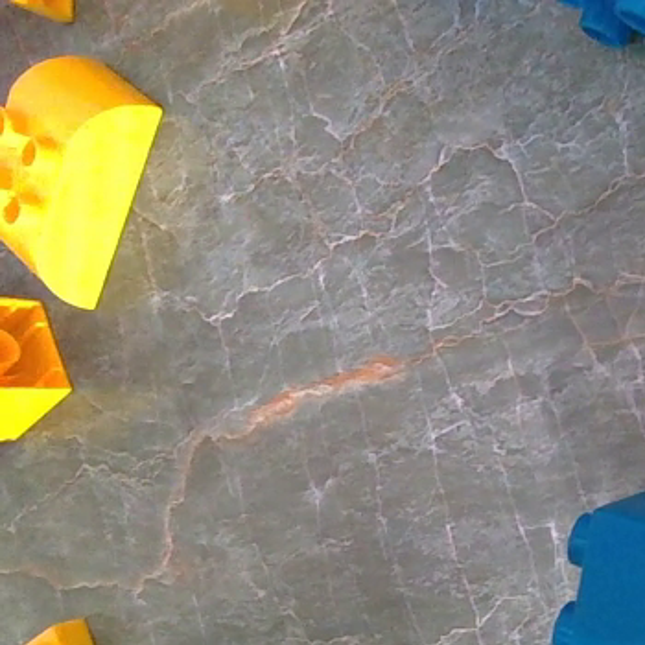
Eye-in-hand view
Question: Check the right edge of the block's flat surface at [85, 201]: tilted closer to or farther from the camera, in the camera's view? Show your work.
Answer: Normal (right, down, forward): x=0.58, y=0.51, z=-0.64
Result: farther

